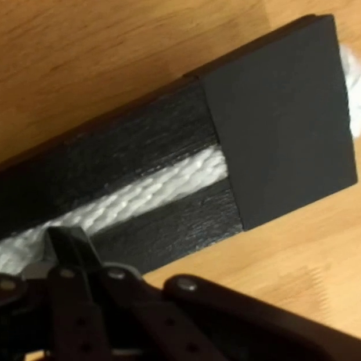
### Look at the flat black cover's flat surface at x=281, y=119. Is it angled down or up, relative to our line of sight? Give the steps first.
Normal (right, down, forward): x=0.45, y=0.30, z=-0.84
Result: Down.

